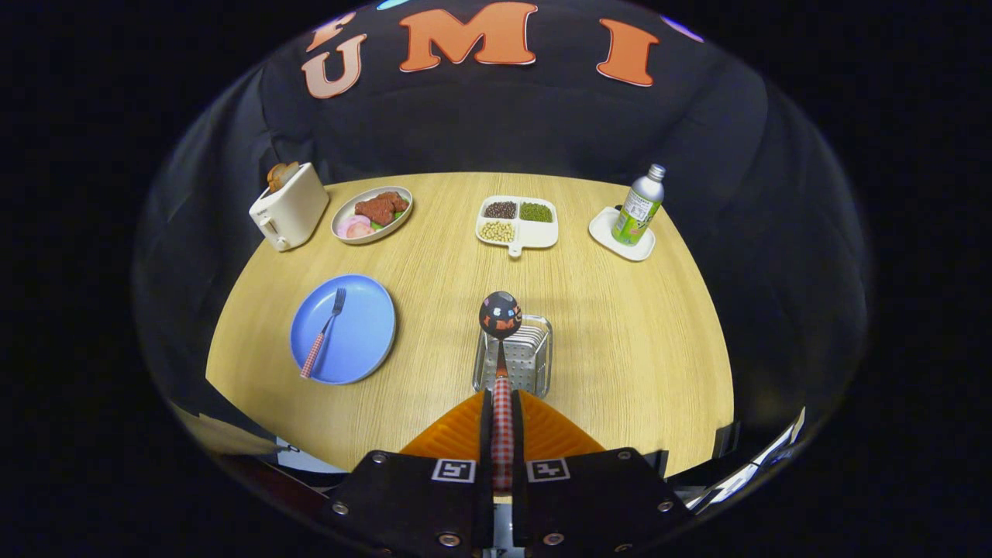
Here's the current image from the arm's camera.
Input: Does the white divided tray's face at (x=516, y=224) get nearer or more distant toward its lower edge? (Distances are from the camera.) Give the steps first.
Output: Normal (right, down, forward): [-0.04, -0.56, -0.83]
Result: Nearer.
